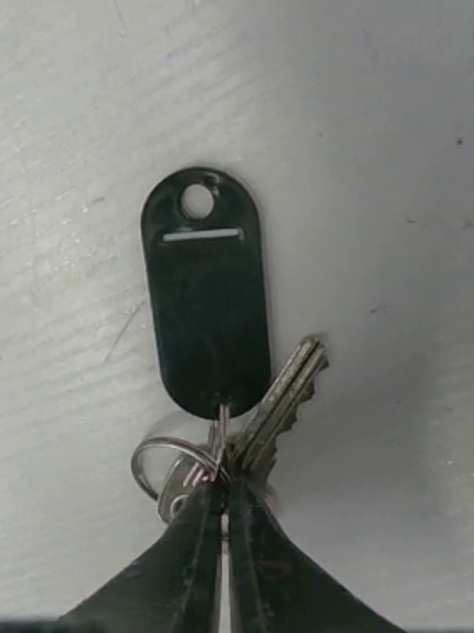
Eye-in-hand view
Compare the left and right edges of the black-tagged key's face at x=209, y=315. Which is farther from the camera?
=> Left.
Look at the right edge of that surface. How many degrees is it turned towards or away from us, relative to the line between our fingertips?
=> Towards by 6 degrees.
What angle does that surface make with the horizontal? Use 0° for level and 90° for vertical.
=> 1 degree.
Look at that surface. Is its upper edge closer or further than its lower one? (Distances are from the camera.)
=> Closer.
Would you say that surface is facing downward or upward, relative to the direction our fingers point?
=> Up.
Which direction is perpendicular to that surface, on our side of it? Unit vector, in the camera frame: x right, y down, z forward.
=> (-0.10, 0.28, -0.96)
